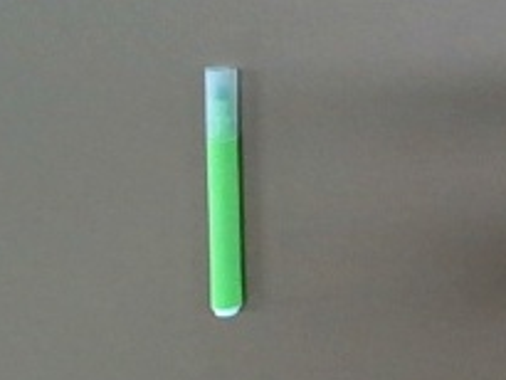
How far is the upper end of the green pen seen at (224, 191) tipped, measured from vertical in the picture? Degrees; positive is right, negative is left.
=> -2
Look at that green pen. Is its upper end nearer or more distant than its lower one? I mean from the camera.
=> nearer
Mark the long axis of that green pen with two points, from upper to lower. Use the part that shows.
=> (221, 67) and (228, 317)
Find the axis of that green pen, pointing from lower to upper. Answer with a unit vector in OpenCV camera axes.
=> [-0.03, -0.97, -0.24]
